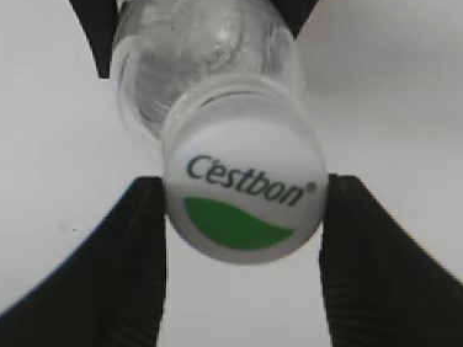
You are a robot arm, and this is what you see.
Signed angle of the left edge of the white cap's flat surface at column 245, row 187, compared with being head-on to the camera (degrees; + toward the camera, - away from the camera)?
-1

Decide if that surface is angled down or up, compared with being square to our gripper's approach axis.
Up.

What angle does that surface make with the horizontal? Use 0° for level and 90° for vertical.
11°.

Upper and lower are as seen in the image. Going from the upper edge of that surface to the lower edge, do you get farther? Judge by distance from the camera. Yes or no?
Yes.

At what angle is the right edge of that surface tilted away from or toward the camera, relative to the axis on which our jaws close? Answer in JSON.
{"direction": "toward", "degrees": 2}

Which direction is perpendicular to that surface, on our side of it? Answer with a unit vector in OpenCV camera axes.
x=-0.03, y=0.39, z=-0.92

